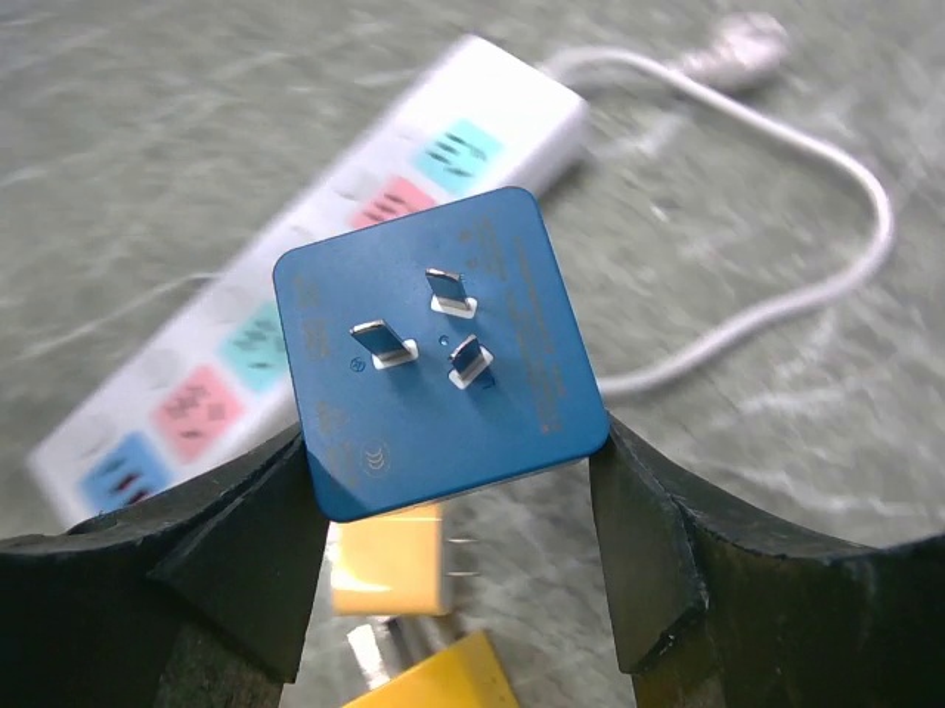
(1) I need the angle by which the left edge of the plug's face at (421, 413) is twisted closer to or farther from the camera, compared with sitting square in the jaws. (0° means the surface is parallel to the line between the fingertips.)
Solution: Farther from the camera by 4°
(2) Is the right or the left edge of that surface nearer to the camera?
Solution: The right edge
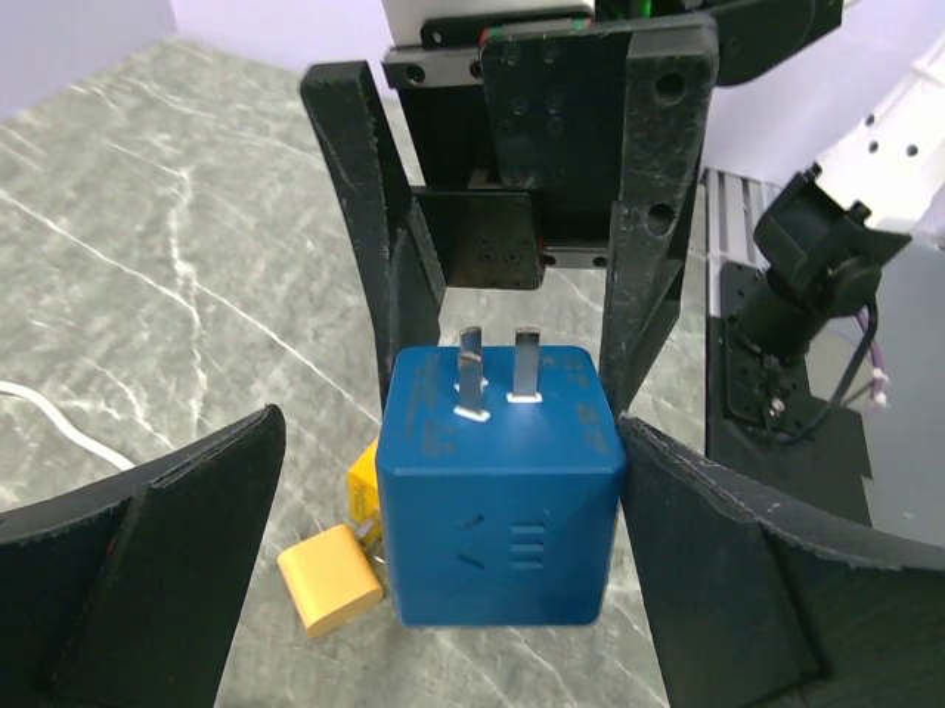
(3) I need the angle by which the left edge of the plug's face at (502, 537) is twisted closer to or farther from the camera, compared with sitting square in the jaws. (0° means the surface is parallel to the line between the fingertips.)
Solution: 0°
